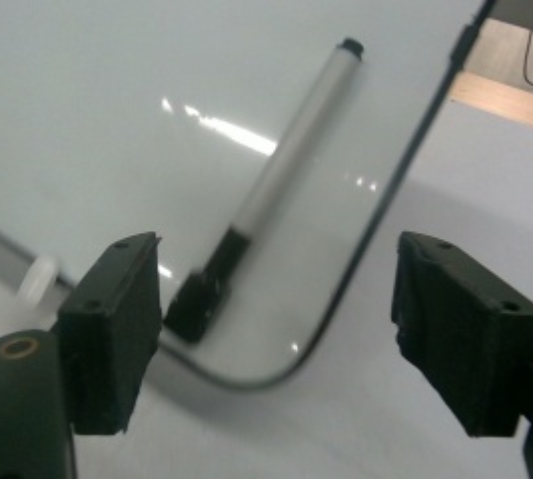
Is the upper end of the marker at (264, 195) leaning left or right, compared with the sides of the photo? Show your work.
Ends: upper (357, 42); lower (178, 336)
Result: right

